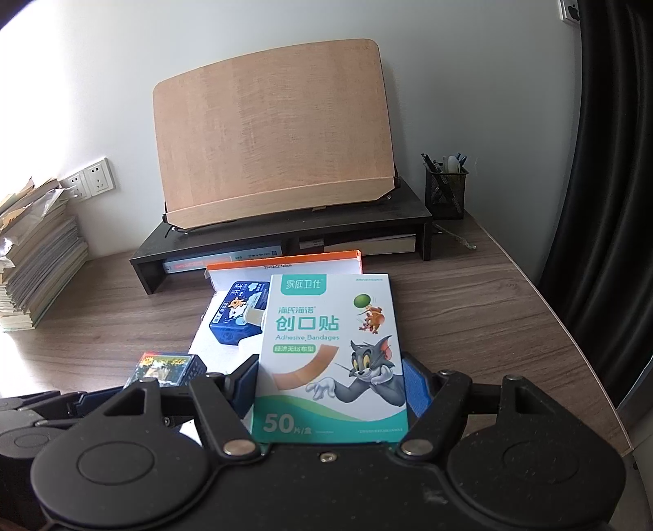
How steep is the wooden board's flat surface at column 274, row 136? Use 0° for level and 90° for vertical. 74 degrees
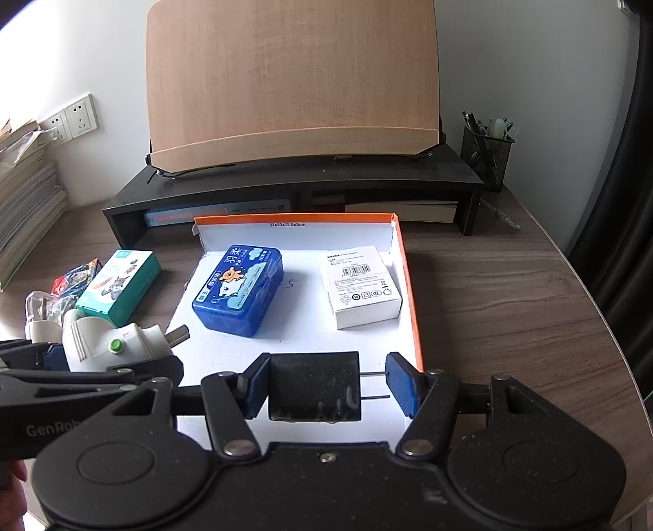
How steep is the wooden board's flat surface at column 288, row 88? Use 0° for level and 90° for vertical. 75 degrees
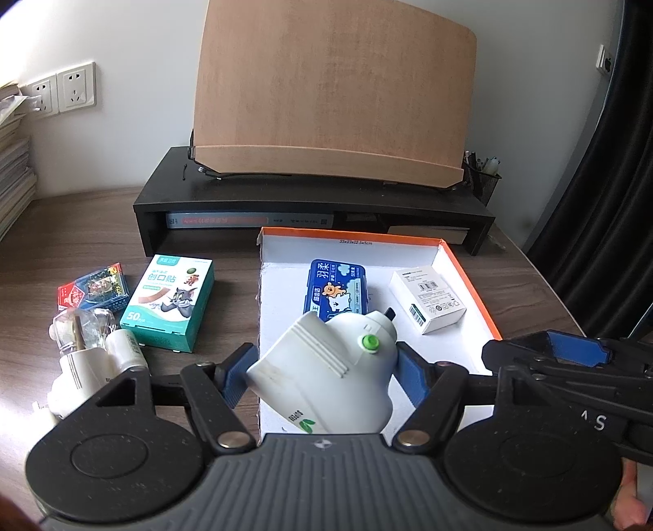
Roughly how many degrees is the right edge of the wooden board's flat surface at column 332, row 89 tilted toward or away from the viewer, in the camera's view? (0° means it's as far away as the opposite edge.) Away by 14 degrees
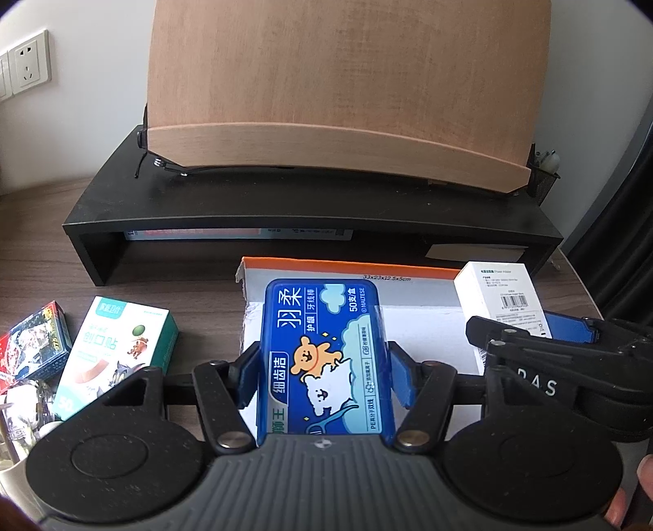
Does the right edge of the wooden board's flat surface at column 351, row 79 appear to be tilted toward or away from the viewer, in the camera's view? Away
